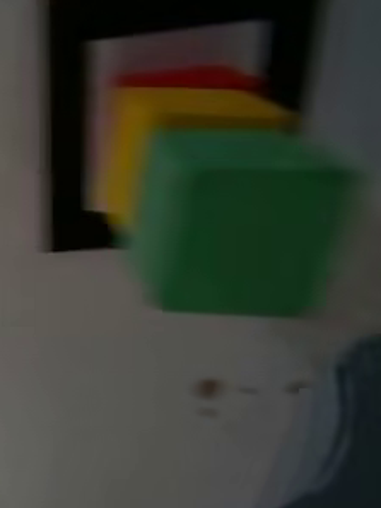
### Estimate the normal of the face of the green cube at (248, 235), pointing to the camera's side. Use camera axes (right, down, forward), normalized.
[0.25, 0.39, -0.89]

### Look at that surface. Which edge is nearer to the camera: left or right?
left

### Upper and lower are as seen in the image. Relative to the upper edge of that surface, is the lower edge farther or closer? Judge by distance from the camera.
farther

